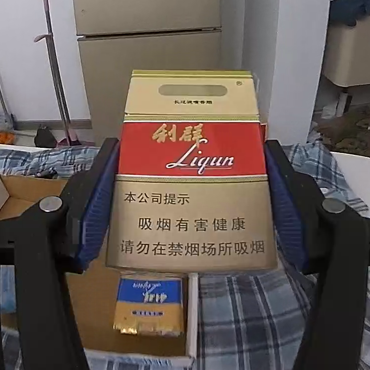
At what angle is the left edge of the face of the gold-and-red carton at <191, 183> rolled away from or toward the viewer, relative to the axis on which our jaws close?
Away by 1 degree.
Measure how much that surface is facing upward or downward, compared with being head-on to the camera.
Up by 21 degrees.
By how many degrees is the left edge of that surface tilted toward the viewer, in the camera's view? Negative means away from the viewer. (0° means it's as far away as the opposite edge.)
0
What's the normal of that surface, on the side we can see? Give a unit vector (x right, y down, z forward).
(-0.02, -0.35, -0.94)
